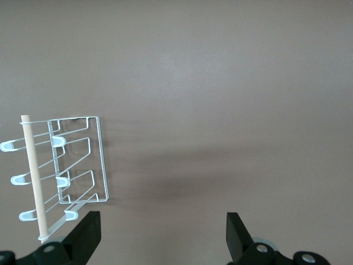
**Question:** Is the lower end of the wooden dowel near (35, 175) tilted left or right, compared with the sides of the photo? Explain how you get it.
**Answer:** Ends: lower (44, 236); upper (25, 115)
Result: Right.

